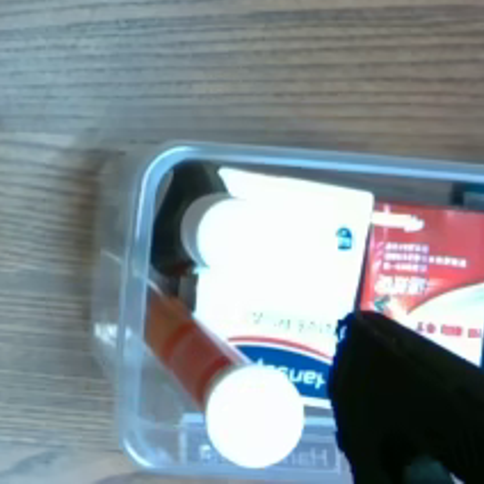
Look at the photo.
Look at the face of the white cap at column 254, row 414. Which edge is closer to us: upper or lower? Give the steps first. Normal (right, down, forward): (0.38, 0.13, -0.92)
Result: Upper.
